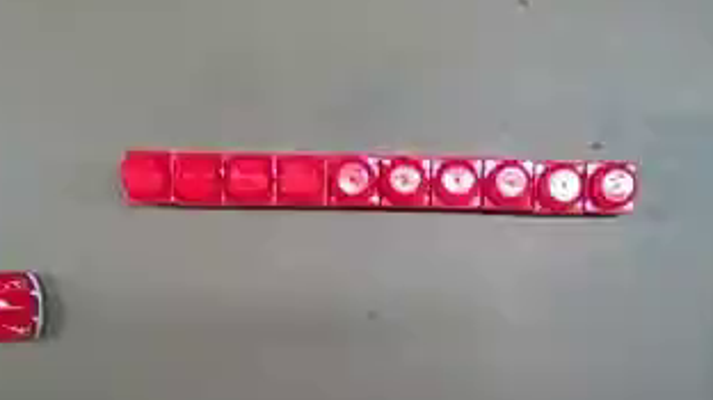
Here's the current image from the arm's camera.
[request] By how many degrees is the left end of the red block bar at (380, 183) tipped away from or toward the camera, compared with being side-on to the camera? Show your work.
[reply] Ends: left (120, 178); right (636, 189)
Axis, right to left (right, down, forward): (-1.00, -0.02, 0.10)
Result: 4 degrees away
